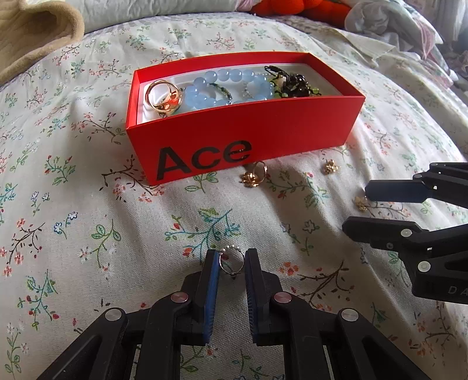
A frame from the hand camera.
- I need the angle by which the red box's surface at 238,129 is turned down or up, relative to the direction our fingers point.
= Down by 42°.
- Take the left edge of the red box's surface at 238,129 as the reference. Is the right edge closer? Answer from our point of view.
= No.
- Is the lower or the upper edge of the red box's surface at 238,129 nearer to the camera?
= Upper.
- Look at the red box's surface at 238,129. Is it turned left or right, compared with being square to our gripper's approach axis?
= Right.
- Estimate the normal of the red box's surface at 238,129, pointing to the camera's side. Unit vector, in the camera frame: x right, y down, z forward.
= [0.28, 0.79, -0.54]
